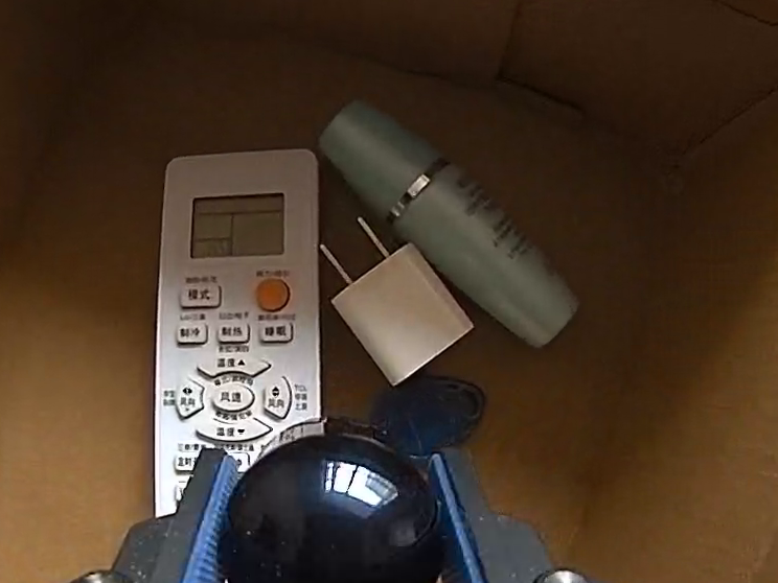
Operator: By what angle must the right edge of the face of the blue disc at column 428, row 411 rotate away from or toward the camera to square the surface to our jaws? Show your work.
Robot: Normal (right, down, forward): (0.03, -0.08, -1.00)
Line between the fingertips: (1.00, 0.00, 0.09)
Result: turn it away from the camera by 3°
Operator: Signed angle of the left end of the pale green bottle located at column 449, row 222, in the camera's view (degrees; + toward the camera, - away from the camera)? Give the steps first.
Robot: Ends: left column 332, row 119; right column 563, row 328
Axis, right to left (right, down, forward): (-0.74, -0.68, 0.03)
Result: -2
